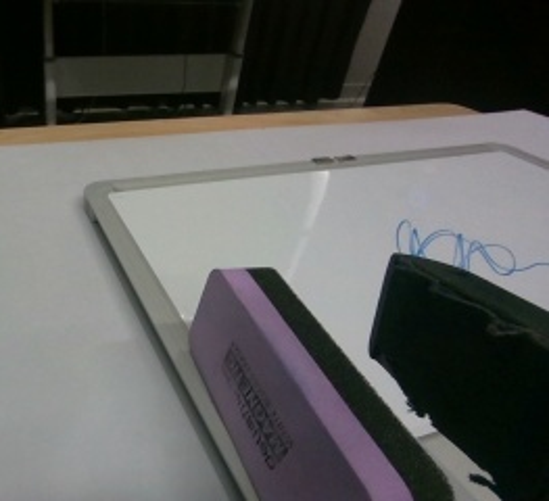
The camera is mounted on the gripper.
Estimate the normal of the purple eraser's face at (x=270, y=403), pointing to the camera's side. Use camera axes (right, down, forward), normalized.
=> (-0.82, -0.02, -0.57)
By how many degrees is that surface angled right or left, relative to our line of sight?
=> Left by 57 deg
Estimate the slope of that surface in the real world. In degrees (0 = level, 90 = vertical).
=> 82 deg
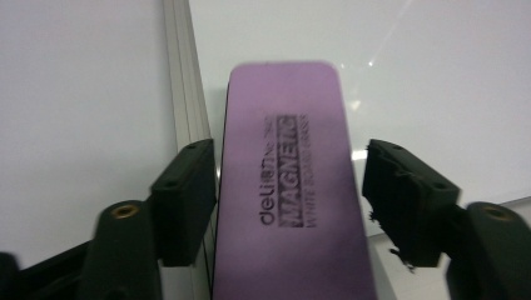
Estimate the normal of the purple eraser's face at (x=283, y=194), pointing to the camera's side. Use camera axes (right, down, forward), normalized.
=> (0.01, -0.44, -0.90)
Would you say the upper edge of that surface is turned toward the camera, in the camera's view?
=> No
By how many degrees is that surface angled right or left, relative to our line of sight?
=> Right by 4 deg
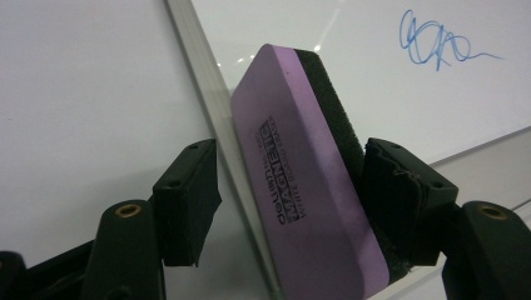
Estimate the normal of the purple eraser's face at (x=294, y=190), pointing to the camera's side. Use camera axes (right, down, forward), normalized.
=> (-0.82, 0.04, -0.57)
